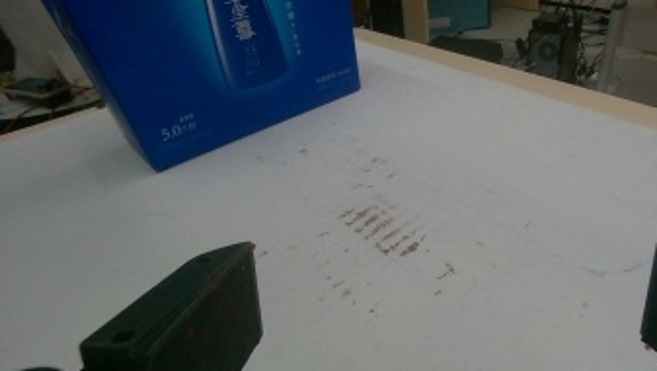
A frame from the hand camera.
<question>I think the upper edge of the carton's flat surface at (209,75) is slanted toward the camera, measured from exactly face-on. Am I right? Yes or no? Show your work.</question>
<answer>Normal (right, down, forward): [0.51, 0.38, -0.77]
Result: Yes</answer>
